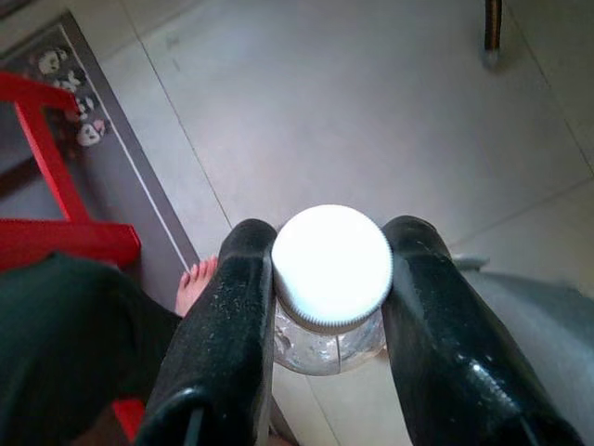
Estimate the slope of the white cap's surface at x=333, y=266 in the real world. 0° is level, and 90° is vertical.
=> 23 degrees.
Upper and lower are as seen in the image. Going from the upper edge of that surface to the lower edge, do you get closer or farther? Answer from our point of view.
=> Closer.
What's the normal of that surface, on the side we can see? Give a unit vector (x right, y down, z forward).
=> x=-0.06, y=-0.38, z=-0.92
